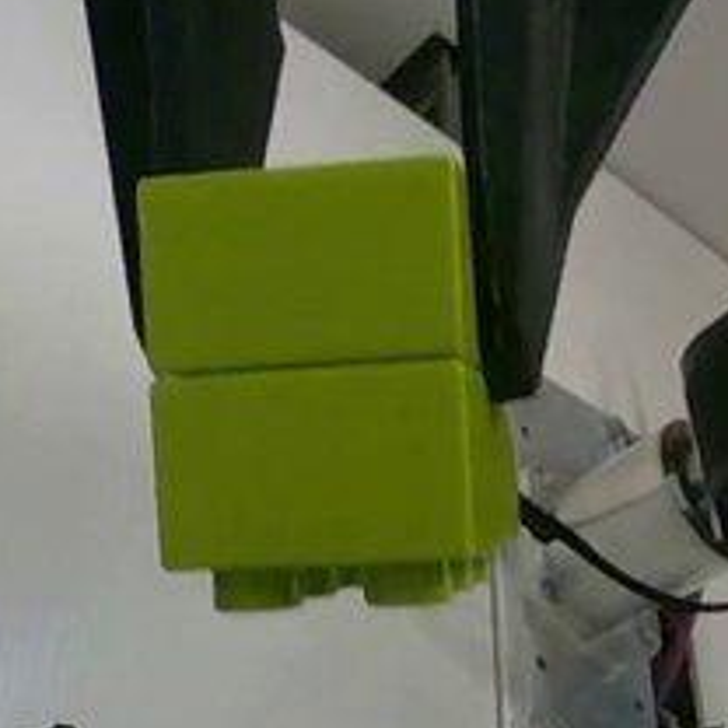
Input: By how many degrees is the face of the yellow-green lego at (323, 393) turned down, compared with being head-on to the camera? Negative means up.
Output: -5
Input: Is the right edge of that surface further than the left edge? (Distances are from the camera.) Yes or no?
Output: no
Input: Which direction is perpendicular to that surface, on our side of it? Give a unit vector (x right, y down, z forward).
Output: (-0.19, -0.10, -0.98)
